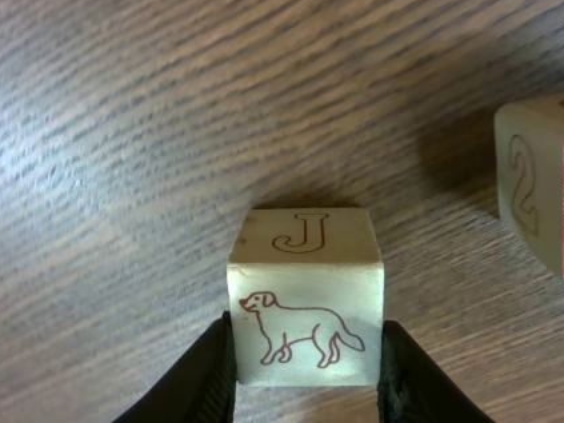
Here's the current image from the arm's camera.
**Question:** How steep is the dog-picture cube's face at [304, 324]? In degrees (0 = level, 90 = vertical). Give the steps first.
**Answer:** Normal (right, down, forward): (-0.09, 0.33, -0.94)
Up: (-0.07, 0.39, -0.92)
Result: 4 degrees

